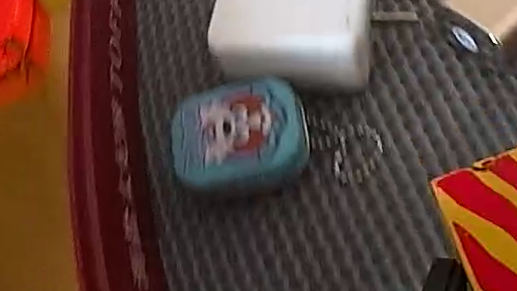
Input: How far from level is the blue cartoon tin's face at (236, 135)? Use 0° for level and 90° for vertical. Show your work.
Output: Normal (right, down, forward): [-0.25, -0.36, -0.90]
Up: [-0.27, -0.37, -0.89]
Result: 1 degree
